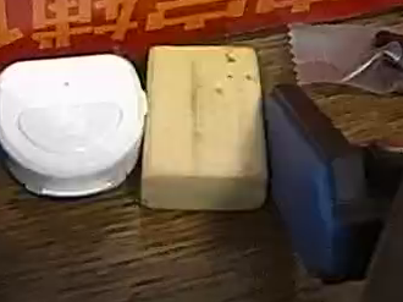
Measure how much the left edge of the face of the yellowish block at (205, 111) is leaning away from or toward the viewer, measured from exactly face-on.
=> Toward by 2°
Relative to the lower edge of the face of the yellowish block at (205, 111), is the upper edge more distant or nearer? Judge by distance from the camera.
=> More distant
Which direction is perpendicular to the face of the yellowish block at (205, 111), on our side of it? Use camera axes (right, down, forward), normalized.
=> [0.03, -0.57, -0.82]
